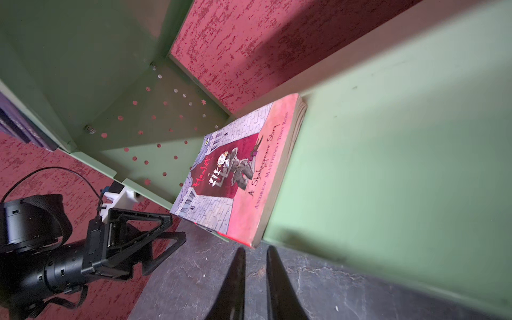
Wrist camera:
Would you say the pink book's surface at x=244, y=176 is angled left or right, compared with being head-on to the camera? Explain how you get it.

Normal (right, down, forward): [-0.70, -0.51, -0.51]
Result: left

